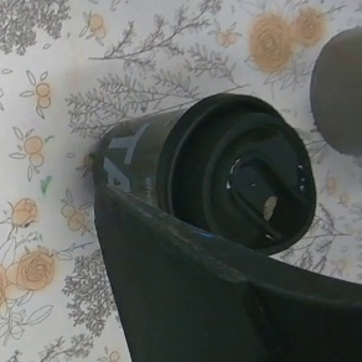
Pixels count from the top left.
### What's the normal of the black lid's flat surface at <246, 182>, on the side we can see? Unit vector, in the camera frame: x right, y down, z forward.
(0.67, 0.16, -0.72)

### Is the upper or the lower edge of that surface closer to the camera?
upper

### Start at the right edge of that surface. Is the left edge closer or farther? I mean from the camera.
closer

